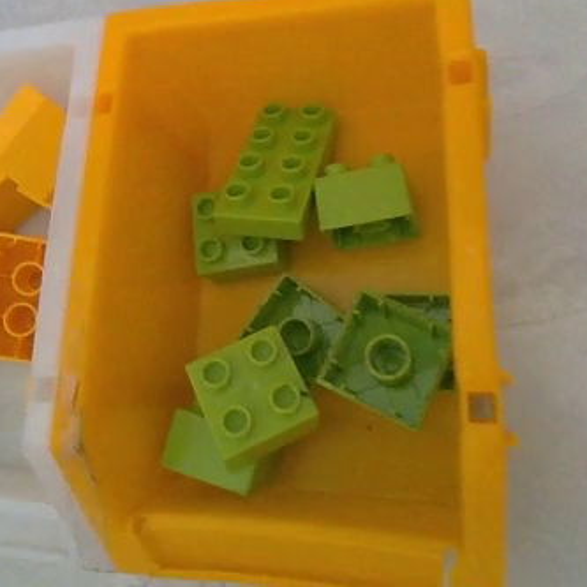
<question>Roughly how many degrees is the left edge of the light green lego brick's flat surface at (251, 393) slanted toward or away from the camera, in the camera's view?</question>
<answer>6° away from the camera</answer>
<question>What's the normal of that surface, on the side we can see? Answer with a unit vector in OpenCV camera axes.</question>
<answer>x=-0.05, y=-0.21, z=-0.98</answer>
